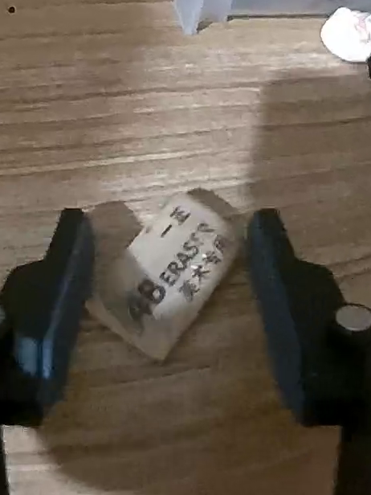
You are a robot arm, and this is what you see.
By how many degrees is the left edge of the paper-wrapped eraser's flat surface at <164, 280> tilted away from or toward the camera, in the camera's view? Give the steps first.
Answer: Normal (right, down, forward): x=0.08, y=-0.28, z=-0.96
Result: toward by 3 degrees
